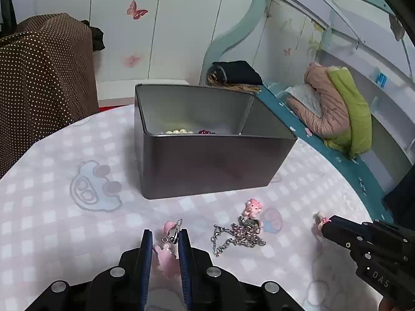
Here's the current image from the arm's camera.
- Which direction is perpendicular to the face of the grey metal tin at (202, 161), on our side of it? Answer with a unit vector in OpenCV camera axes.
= (0.33, 0.67, -0.66)
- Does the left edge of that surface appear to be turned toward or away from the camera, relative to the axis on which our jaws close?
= toward
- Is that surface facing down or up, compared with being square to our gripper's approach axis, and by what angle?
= down by 37°
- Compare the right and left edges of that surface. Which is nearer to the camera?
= left
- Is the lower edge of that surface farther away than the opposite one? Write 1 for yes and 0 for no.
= 1
